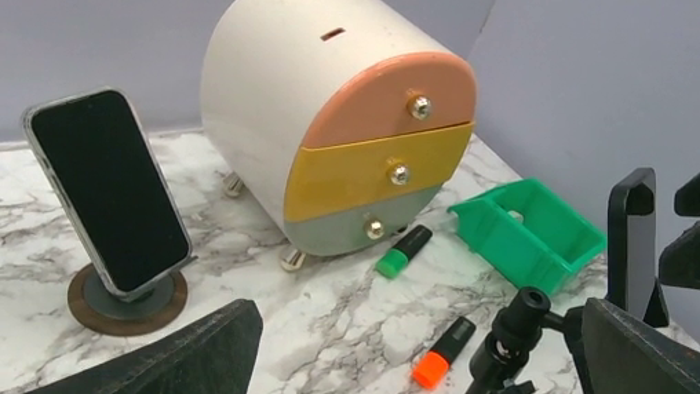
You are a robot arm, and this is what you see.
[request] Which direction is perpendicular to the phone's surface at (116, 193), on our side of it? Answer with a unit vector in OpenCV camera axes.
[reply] (0.79, 0.02, -0.61)
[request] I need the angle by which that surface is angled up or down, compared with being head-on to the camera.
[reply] 1 degree down.
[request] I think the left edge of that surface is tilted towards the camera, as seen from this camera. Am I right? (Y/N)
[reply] Y
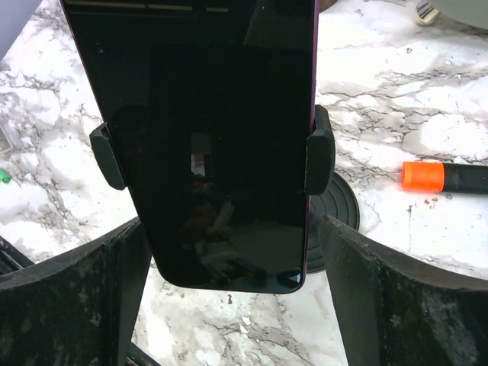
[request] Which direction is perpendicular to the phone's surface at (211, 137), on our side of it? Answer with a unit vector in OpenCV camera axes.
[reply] (-0.13, 0.58, -0.81)
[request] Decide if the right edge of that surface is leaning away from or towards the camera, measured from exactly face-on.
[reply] Towards.
